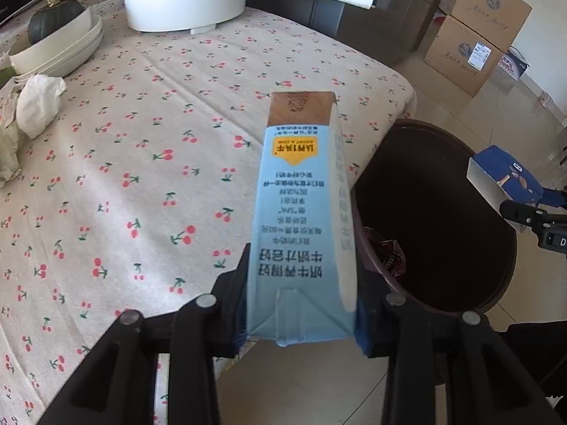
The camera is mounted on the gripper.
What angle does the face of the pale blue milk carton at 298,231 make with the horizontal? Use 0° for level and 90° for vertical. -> 8 degrees
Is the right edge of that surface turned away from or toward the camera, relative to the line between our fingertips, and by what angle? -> Away by 2 degrees
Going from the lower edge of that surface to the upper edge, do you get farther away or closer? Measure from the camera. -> Farther away
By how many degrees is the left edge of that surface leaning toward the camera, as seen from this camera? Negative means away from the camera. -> 3
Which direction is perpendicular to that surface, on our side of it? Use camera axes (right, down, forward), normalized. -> (-0.01, -0.40, -0.92)
